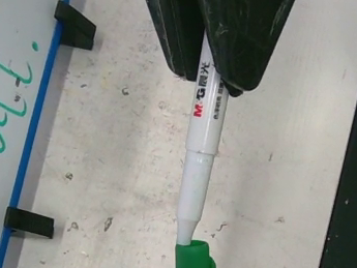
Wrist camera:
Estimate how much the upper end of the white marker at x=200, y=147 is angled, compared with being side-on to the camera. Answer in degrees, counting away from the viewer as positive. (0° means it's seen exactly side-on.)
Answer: -6
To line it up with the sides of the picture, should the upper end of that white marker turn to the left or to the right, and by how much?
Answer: turn it 10 deg left
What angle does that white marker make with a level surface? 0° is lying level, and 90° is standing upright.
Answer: 29 deg
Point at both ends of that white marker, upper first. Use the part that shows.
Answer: x=218, y=40 and x=184, y=245
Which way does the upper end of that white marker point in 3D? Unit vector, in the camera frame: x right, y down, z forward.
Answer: x=0.16, y=-0.98, z=-0.09
